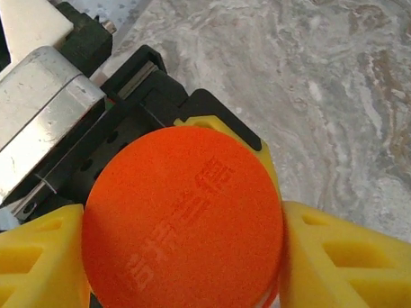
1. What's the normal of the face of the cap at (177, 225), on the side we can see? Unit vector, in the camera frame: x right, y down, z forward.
[-0.03, -0.36, -0.93]
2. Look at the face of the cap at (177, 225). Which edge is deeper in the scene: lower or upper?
the upper edge
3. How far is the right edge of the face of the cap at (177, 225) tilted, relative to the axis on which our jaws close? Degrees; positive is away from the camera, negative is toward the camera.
-5
